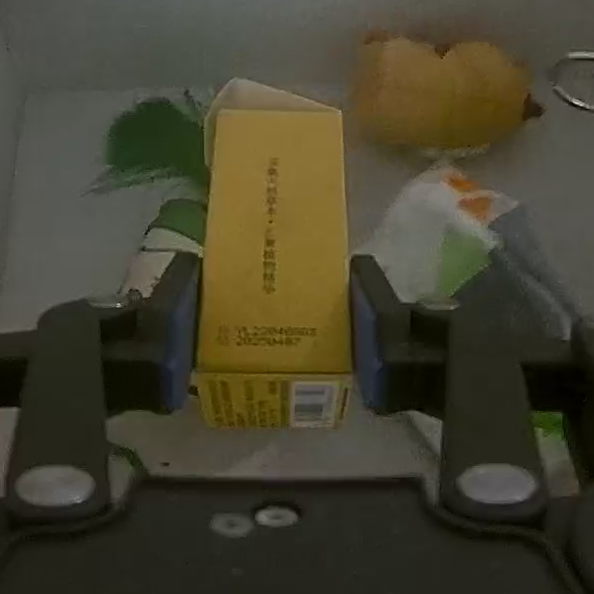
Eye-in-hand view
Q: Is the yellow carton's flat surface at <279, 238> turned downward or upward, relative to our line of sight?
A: upward
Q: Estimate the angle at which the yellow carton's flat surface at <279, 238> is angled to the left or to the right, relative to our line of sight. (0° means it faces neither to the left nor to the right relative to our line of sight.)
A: to the right by 1°
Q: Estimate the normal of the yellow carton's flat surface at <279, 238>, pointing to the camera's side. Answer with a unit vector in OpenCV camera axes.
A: (0.03, -0.49, -0.87)
